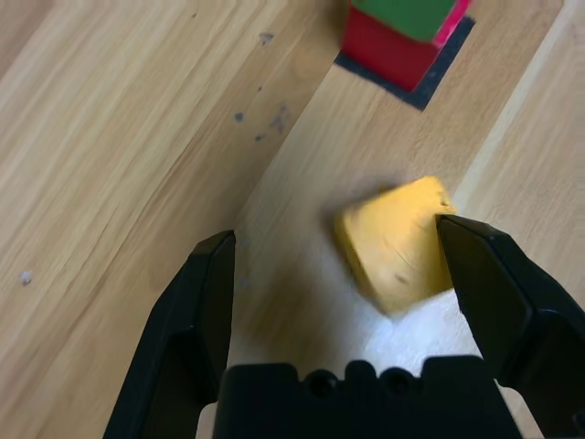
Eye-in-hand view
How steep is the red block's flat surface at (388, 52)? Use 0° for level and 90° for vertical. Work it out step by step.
Normal (right, down, forward): (-0.55, 0.83, -0.10)
Up: (-0.05, -0.11, -0.99)
Result: 88°
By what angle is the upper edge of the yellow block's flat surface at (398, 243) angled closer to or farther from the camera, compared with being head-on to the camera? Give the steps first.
Normal (right, down, forward): (-0.03, -0.10, -0.99)
Result: 2° farther from the camera
